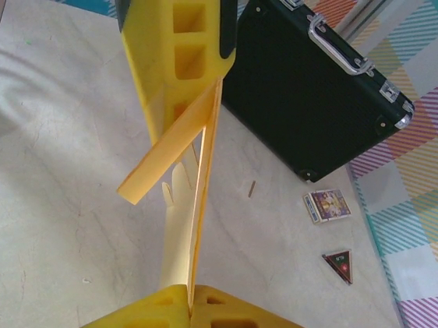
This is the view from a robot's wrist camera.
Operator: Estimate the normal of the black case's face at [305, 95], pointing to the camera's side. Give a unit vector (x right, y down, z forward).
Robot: [-0.55, 0.54, -0.63]
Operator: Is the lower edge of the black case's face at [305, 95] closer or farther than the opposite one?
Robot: farther
